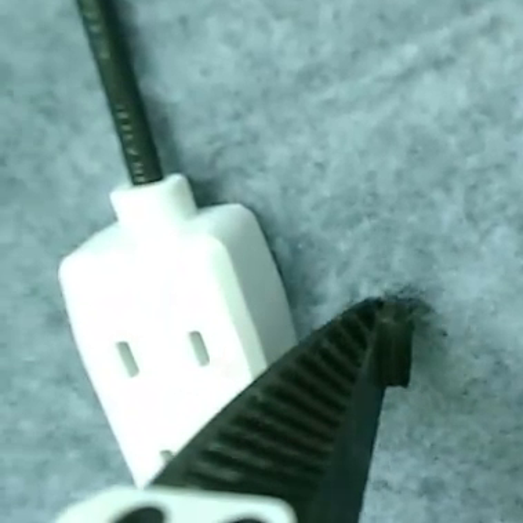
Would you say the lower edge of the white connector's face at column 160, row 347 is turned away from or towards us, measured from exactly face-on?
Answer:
Away from us.
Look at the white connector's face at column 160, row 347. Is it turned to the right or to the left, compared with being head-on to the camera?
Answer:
To the left.
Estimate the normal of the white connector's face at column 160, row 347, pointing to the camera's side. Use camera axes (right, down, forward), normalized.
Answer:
(-0.28, 0.46, -0.84)
